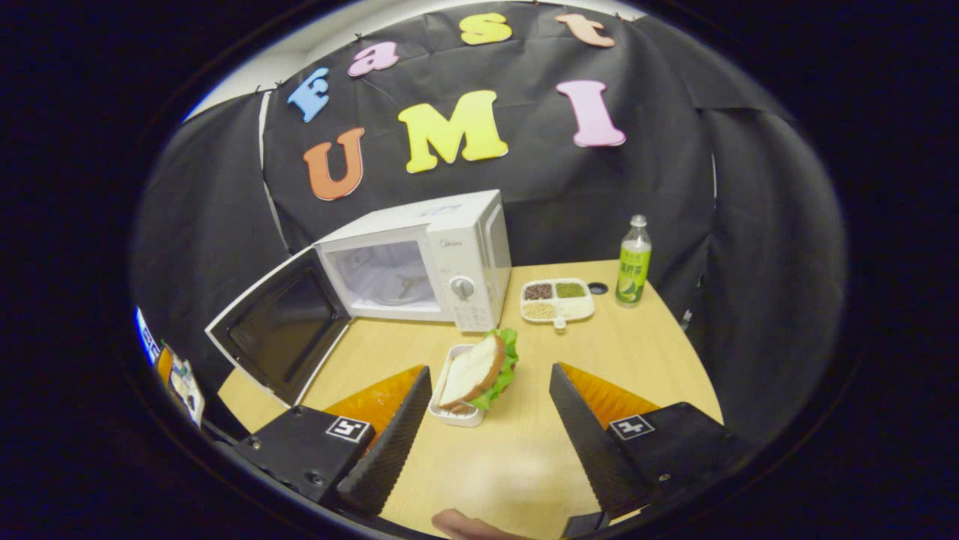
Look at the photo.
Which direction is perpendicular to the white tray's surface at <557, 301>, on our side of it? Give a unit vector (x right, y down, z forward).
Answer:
(-0.12, -0.87, -0.47)
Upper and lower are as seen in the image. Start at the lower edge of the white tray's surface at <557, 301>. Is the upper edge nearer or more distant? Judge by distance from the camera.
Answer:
more distant
